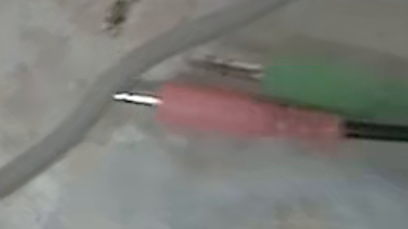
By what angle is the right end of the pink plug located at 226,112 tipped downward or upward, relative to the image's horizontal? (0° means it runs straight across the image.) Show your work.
Ends: right 344,133; left 117,93
Result: 10 deg downward

